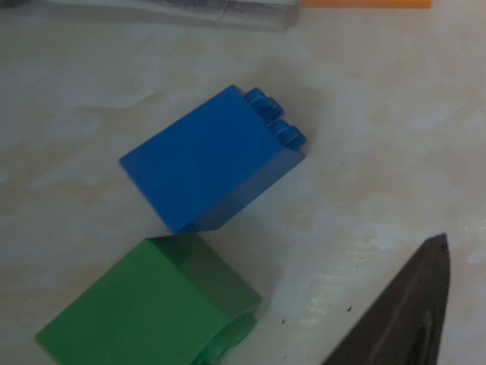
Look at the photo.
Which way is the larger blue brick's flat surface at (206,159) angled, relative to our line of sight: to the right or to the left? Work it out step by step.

Normal (right, down, forward): x=-0.37, y=-0.04, z=-0.93
Result: Left

